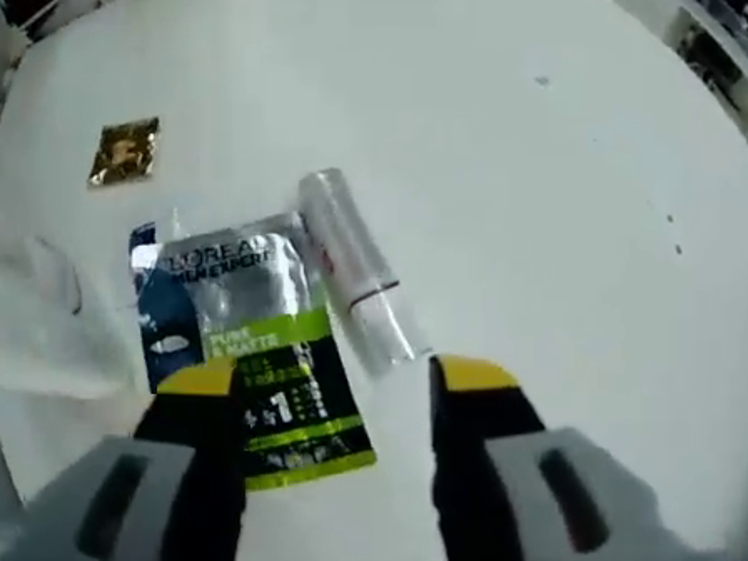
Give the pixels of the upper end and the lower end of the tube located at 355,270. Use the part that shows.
309,174 and 401,366
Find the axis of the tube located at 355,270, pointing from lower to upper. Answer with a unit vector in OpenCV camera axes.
(-0.43, -0.87, 0.23)
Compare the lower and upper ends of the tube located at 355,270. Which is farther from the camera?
upper
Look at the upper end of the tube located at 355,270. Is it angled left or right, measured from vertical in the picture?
left
